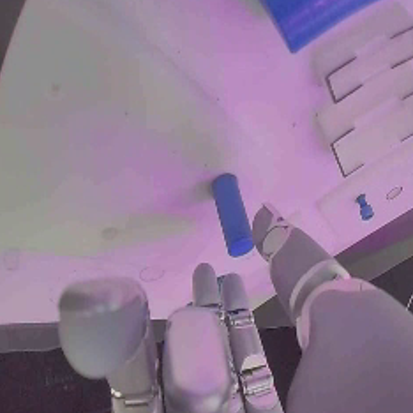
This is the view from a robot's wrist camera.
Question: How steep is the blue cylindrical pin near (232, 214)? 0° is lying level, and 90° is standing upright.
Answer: 86°

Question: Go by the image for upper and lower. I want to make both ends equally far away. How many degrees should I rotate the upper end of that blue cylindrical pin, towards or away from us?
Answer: turn it 36° towards us

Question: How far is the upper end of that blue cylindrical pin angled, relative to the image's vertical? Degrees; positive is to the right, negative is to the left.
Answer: -14

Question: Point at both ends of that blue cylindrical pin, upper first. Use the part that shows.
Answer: (222, 174) and (242, 253)

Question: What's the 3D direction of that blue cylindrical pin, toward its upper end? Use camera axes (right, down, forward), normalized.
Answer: [-0.20, -0.76, 0.62]

